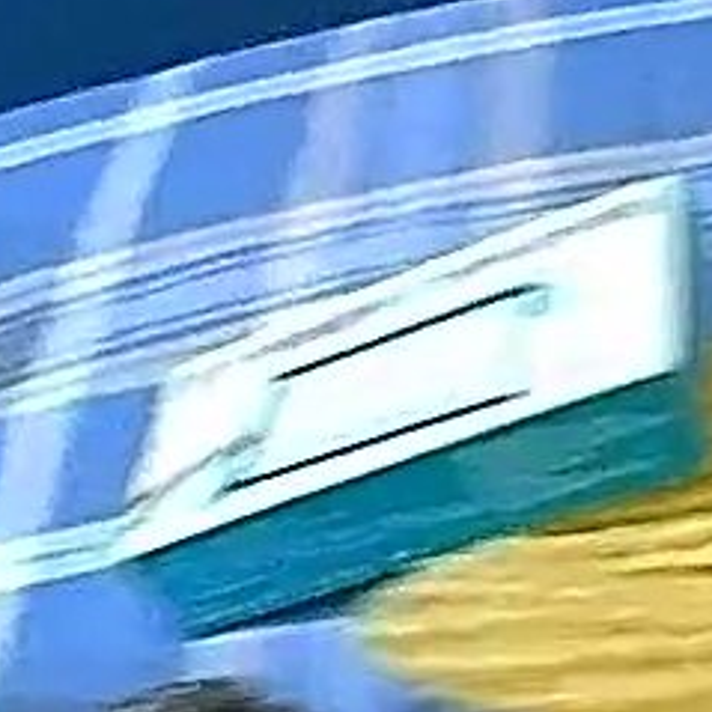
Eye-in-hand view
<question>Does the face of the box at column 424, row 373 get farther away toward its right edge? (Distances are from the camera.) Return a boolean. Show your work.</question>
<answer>Normal (right, down, forward): [-0.51, -0.71, -0.49]
Result: False</answer>
